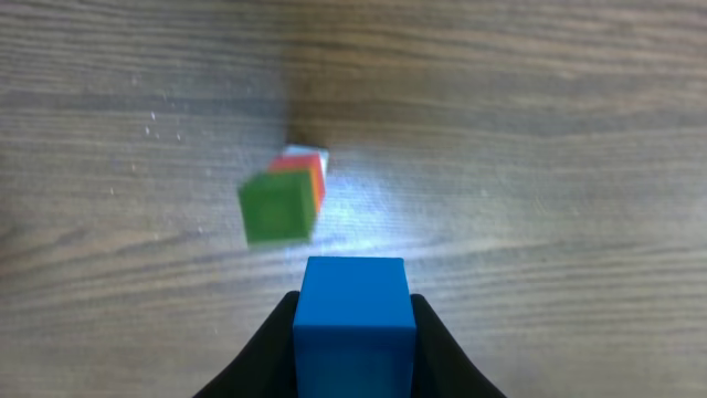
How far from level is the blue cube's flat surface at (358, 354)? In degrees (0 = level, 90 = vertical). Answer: 2°
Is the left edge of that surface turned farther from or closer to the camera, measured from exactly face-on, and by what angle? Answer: 1° closer to the camera
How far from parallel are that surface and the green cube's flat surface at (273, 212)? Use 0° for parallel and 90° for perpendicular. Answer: 3°
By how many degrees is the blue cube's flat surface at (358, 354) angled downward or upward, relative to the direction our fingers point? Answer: 11° upward
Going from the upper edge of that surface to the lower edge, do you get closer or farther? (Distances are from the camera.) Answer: farther
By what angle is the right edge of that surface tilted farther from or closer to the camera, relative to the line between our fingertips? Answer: 1° farther from the camera
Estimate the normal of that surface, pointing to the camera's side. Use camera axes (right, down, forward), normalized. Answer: (0.00, 0.28, -0.96)
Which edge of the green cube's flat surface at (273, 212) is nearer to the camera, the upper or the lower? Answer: the upper edge
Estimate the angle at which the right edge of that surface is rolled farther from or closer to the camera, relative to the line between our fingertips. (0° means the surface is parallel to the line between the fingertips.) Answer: 3° farther from the camera
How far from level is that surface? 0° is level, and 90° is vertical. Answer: 3°
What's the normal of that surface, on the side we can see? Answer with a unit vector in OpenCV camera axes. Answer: (0.04, 0.24, -0.97)
